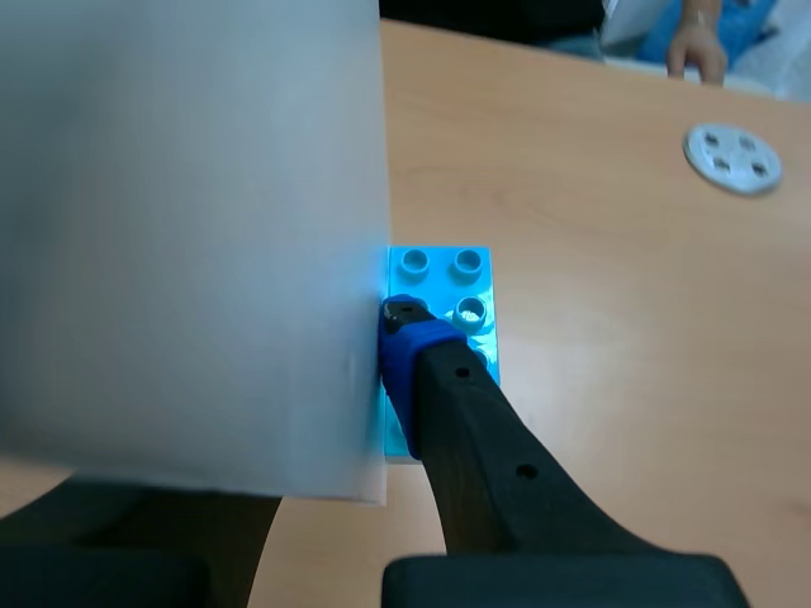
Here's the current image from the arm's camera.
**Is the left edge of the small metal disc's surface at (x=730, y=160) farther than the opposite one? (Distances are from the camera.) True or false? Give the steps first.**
Normal (right, down, forward): (0.10, -0.51, -0.85)
Result: False

